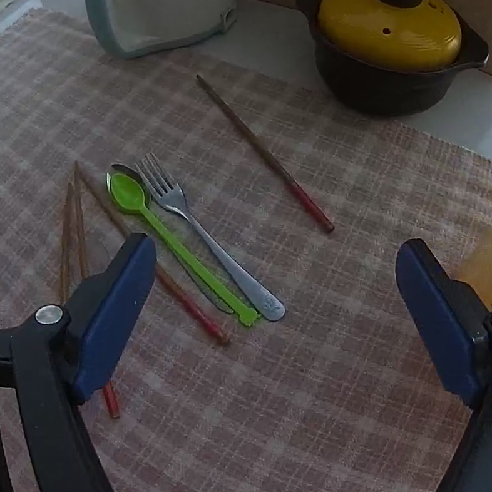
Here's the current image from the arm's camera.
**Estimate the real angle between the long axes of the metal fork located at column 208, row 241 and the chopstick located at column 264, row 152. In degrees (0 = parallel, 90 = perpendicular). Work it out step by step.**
Ends: upper column 140, row 160; lower column 281, row 317
Axis, lower to upper (right, down, forward): [-0.65, -0.68, 0.35]
Other ends: upper column 196, row 74; lower column 332, row 230
Other axis, lower to upper: [-0.55, -0.75, 0.36]
Result: 7°.

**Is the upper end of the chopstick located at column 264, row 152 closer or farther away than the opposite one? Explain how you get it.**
Ends: upper column 196, row 74; lower column 332, row 230
Axis, lower to upper (right, down, forward): [-0.55, -0.75, 0.36]
Result: Farther away.

